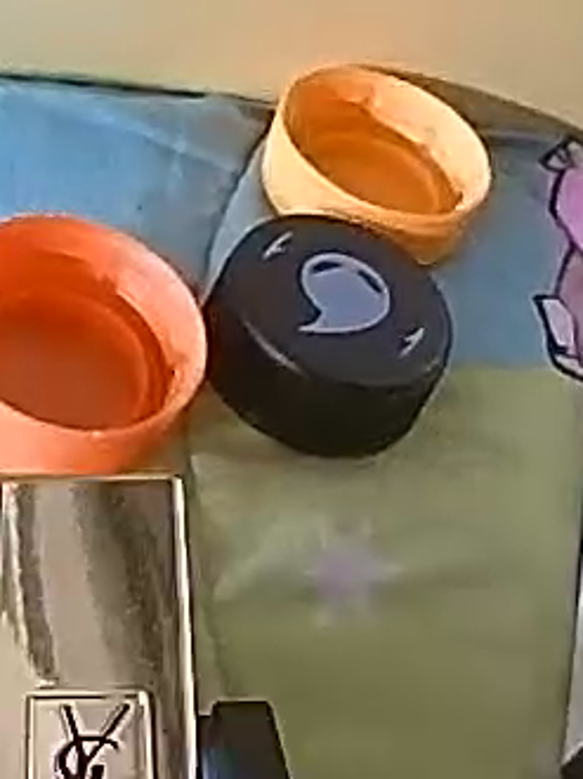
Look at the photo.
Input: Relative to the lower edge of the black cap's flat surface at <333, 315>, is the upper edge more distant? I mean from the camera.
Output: Yep.
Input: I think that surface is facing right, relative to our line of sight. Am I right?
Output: Yep.
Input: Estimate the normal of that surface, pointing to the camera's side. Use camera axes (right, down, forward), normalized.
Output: x=0.31, y=-0.59, z=-0.75
